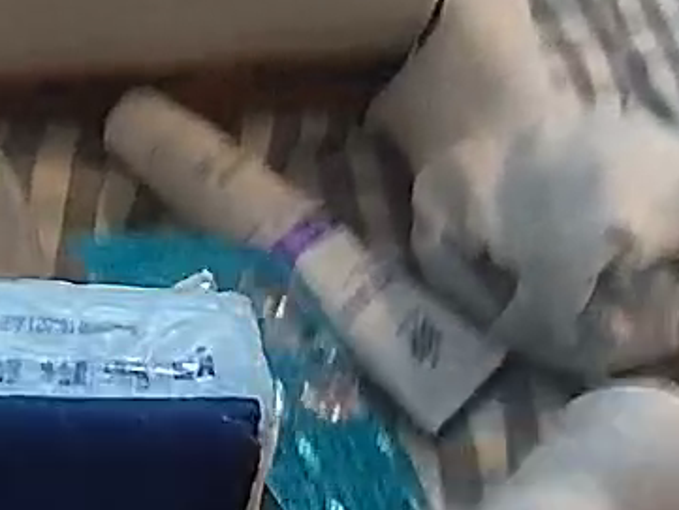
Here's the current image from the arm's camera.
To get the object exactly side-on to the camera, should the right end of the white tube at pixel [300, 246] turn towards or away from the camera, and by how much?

Turn it away from the camera by 18°

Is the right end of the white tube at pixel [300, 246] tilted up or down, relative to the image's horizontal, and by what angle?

Down by 39°

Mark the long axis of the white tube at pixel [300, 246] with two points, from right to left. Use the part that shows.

[478, 393] and [117, 102]

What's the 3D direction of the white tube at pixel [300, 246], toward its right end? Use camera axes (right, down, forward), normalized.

(0.76, 0.59, -0.26)

